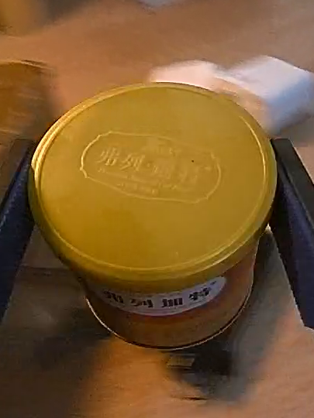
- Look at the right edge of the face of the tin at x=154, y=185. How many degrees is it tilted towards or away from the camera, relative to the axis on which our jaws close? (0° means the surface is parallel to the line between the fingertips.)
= Towards by 4 deg.
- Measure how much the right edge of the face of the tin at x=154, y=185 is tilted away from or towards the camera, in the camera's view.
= Towards by 4 deg.
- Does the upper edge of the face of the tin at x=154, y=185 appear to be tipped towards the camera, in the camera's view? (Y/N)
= N
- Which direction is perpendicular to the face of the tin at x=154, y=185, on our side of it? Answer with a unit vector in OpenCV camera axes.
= (-0.05, -0.47, -0.88)
